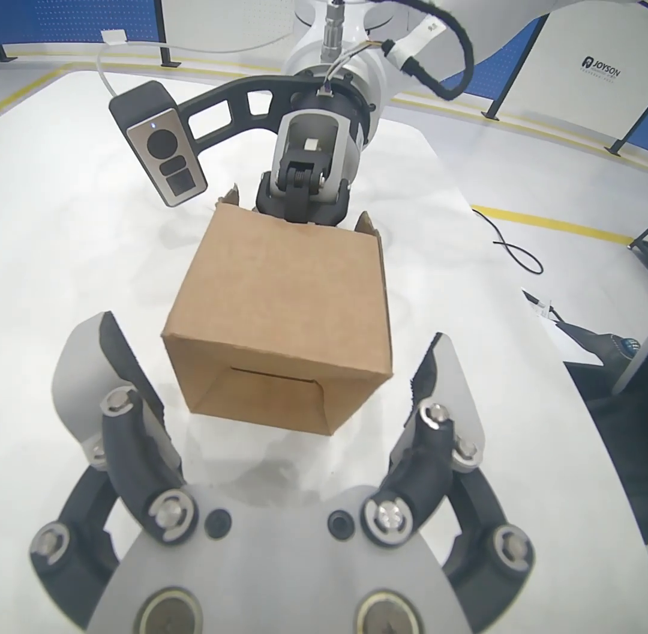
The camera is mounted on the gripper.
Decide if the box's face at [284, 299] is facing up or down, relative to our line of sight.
Up.

